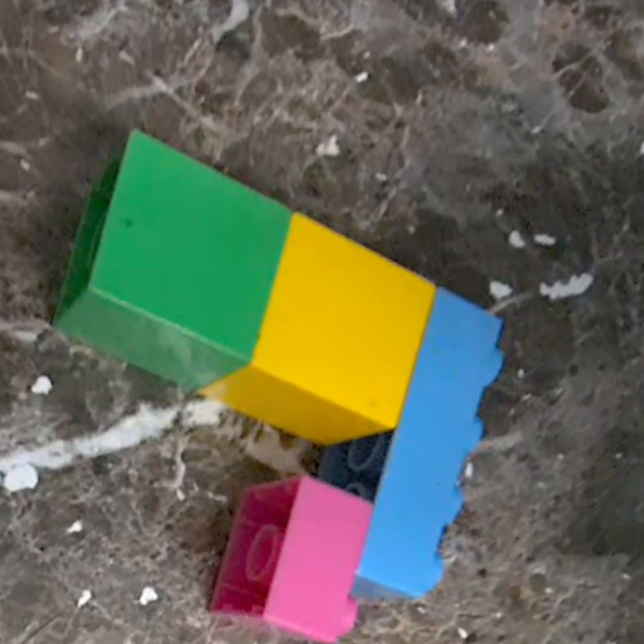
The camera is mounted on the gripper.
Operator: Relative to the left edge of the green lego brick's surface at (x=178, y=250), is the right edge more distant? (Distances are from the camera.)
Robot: yep
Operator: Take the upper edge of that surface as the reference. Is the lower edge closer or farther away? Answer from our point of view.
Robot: closer
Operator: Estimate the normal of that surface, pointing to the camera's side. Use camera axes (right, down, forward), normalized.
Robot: x=0.48, y=-0.21, z=-0.85
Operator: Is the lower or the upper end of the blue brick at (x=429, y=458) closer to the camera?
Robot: lower
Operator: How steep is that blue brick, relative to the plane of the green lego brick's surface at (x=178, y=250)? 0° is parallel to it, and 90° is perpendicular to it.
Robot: 0 degrees
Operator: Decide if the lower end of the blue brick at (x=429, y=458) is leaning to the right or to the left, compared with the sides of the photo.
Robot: left
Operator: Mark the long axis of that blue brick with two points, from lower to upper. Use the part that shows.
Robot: (x=388, y=606) and (x=474, y=296)
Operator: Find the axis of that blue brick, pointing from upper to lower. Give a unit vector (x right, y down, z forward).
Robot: x=-0.23, y=0.90, z=-0.36
